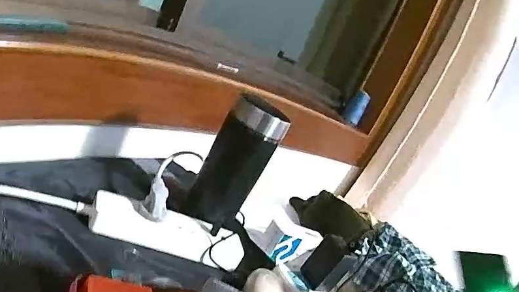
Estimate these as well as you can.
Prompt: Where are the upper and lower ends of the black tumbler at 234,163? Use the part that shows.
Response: 265,101 and 201,226

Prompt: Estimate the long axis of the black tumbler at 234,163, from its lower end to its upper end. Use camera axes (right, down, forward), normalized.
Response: [0.47, -0.85, -0.25]

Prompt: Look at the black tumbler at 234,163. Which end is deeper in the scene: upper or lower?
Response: Lower.

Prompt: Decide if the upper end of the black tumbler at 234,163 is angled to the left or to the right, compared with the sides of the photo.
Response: Right.

